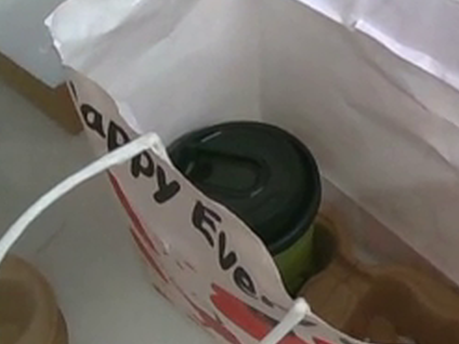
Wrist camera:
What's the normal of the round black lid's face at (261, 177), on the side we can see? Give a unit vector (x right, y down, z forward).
(-0.14, -0.52, -0.84)

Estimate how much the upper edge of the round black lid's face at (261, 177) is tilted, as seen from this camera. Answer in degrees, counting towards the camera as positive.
-31

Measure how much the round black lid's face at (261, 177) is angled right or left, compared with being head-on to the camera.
7° left

